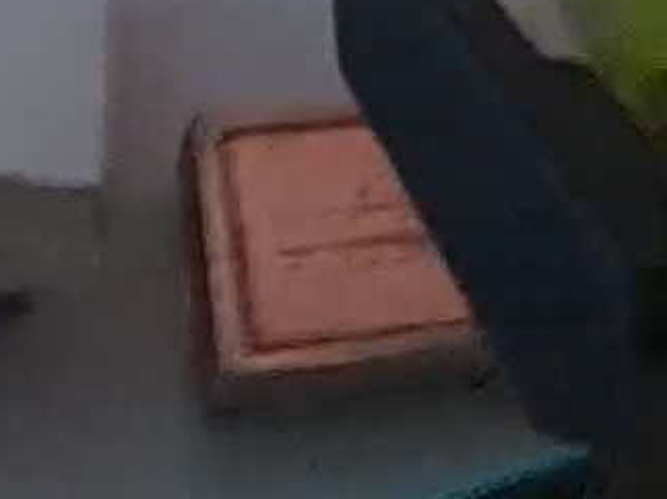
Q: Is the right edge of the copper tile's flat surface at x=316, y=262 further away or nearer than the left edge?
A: further away
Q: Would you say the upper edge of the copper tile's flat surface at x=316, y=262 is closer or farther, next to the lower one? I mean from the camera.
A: farther
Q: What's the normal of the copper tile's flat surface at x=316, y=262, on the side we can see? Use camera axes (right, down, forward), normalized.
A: (0.23, -0.47, -0.85)
